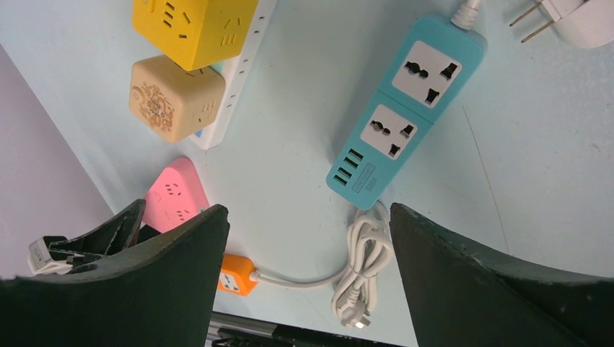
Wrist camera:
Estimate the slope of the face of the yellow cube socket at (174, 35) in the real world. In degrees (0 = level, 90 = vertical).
4 degrees

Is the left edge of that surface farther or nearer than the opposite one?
farther

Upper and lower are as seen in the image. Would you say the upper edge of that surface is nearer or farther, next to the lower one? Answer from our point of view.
nearer

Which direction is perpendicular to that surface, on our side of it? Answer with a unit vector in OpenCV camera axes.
[-0.43, 0.49, -0.76]

